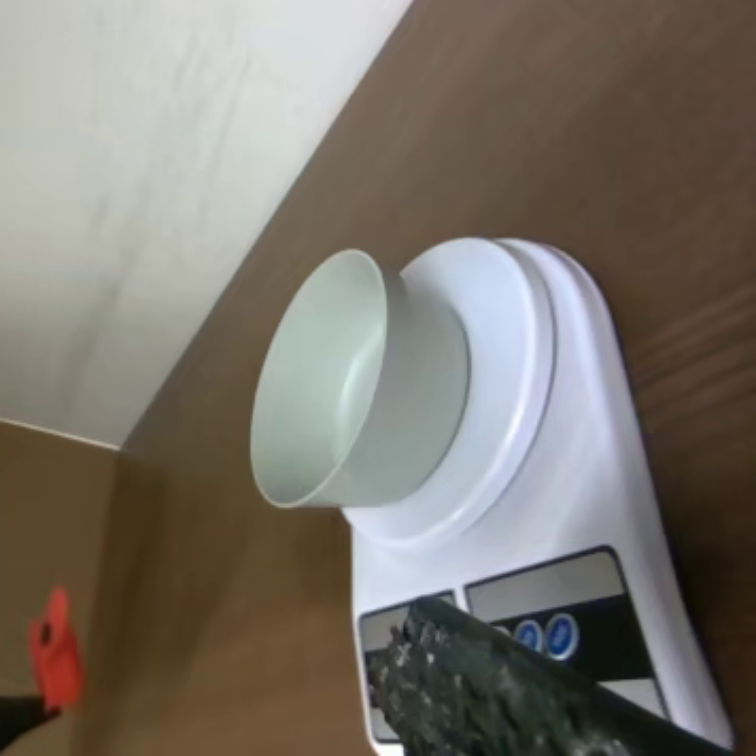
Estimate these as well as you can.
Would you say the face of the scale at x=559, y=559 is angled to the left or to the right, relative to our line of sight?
Left.

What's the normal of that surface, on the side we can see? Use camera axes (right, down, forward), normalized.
(-0.82, -0.19, -0.54)

